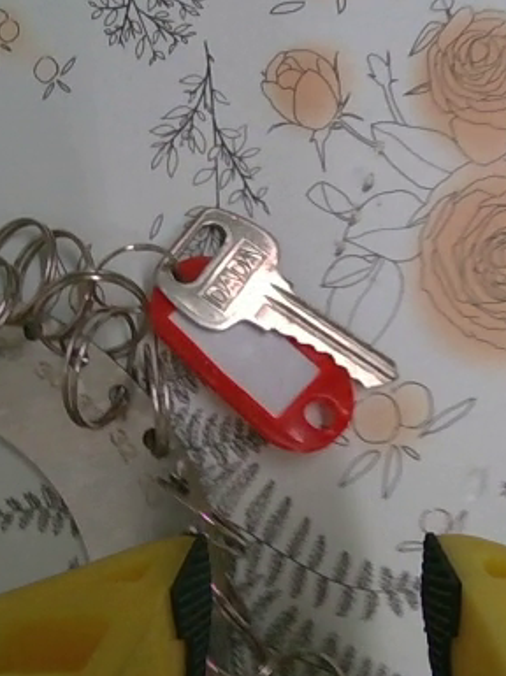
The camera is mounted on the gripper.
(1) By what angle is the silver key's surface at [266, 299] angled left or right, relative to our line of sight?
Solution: 1° left
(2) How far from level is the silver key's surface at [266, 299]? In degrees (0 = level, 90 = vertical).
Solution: 6°
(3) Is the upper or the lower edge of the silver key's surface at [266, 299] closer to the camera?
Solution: The lower edge
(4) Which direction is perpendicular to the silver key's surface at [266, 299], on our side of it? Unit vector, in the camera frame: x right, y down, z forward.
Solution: x=-0.04, y=-0.13, z=-0.99
